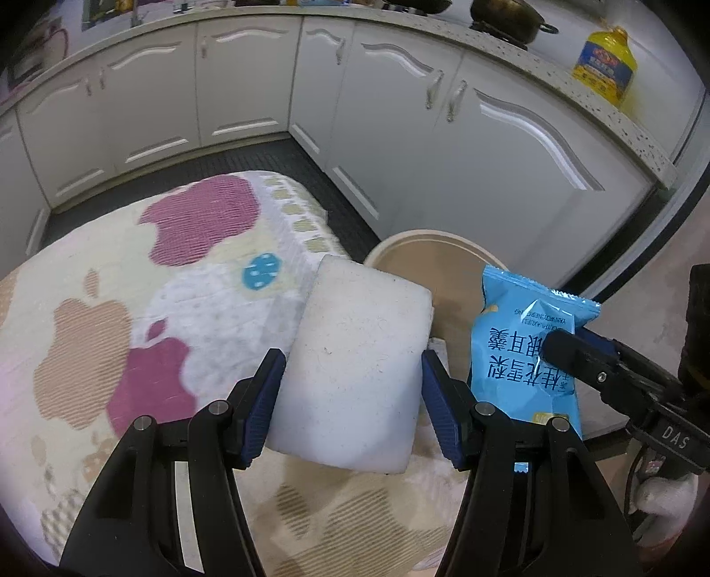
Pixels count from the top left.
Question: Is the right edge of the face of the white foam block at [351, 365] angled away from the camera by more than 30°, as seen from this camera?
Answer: no

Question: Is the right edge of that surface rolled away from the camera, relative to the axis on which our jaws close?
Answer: yes

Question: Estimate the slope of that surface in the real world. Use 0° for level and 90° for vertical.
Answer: 10°

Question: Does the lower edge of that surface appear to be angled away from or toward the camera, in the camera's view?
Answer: toward the camera

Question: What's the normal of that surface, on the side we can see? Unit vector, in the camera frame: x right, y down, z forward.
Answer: [0.26, -0.41, -0.88]

